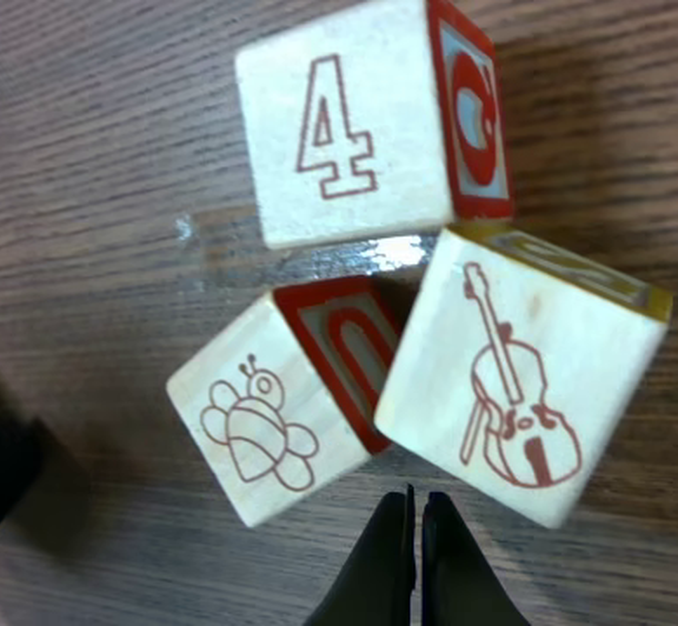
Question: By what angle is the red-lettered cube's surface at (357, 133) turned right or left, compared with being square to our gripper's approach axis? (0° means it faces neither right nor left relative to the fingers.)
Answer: 25 degrees left

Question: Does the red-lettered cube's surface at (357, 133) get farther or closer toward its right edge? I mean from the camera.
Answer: closer

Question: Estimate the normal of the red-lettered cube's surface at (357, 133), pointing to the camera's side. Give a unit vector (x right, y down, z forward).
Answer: (-0.53, 0.17, -0.83)

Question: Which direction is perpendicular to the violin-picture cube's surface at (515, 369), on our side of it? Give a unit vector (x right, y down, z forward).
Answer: (-0.54, 0.16, -0.83)

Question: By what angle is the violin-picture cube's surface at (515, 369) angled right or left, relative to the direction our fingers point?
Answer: 25 degrees left

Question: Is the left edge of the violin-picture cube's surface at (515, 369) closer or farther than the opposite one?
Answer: farther

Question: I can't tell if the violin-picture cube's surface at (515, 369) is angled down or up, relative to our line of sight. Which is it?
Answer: down

